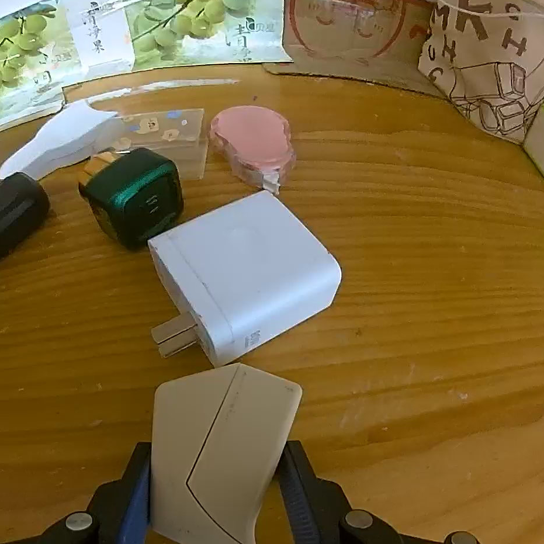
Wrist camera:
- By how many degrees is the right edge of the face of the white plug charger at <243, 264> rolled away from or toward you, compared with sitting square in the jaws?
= Toward by 2 deg
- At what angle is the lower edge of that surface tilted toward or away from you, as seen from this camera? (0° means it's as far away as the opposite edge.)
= Toward by 36 deg
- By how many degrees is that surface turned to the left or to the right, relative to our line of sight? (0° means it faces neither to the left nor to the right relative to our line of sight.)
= Right by 2 deg
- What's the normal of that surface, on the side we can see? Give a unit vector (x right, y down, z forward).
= [0.09, -0.57, -0.82]
